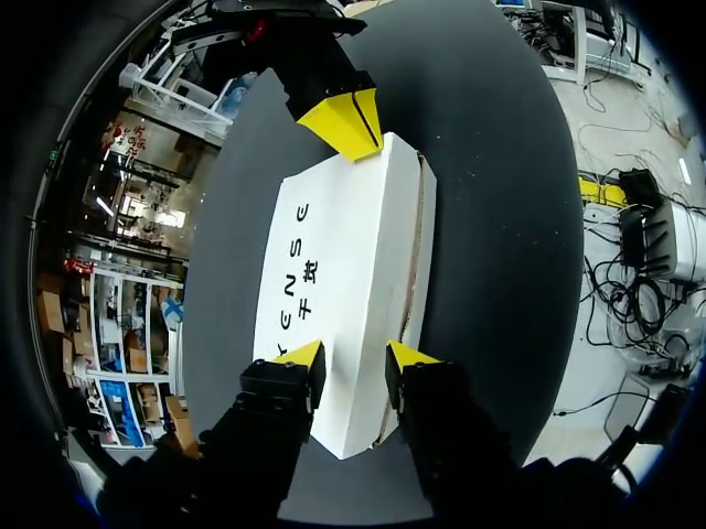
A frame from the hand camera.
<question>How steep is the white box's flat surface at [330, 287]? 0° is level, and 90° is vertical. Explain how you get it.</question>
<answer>Normal (right, down, forward): x=-0.68, y=-0.18, z=-0.71
Up: x=-0.57, y=-0.14, z=-0.81
Result: 9 degrees.</answer>
